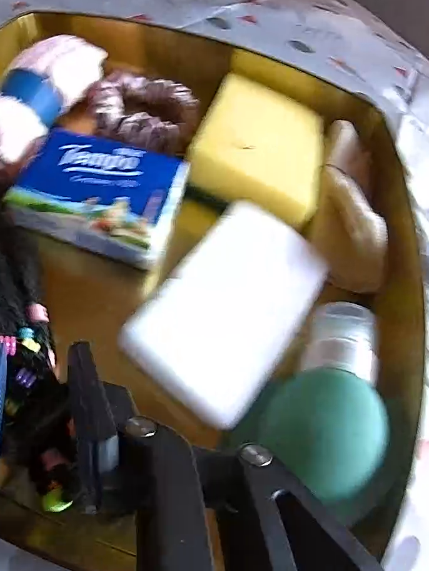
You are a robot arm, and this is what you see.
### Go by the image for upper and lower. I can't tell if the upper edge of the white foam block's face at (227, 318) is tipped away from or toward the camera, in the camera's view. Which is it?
away

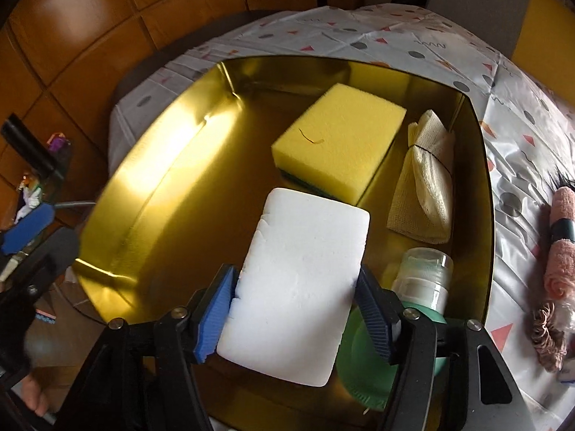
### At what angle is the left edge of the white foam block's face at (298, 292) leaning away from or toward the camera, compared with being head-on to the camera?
away by 1 degree

